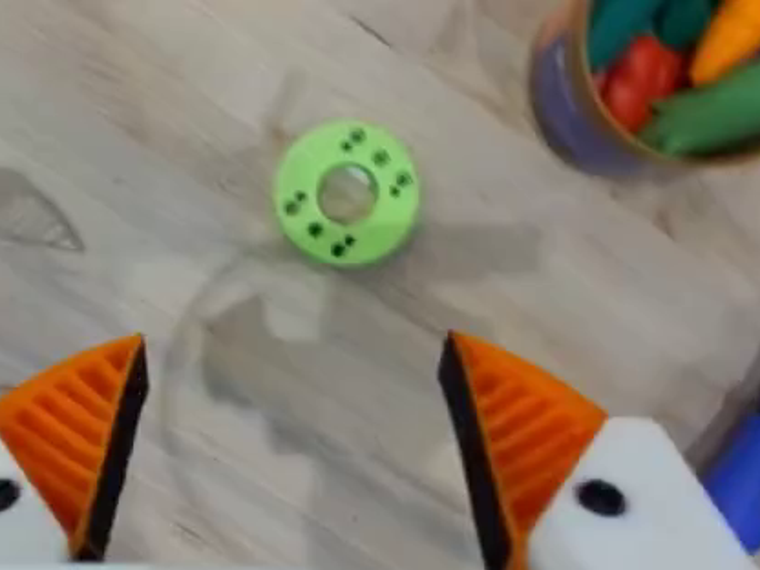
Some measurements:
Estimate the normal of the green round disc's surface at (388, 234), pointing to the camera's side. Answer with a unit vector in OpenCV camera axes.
[0.15, 0.06, -0.99]
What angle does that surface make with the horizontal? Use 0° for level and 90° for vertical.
0°.
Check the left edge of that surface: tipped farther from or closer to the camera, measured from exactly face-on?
Closer.
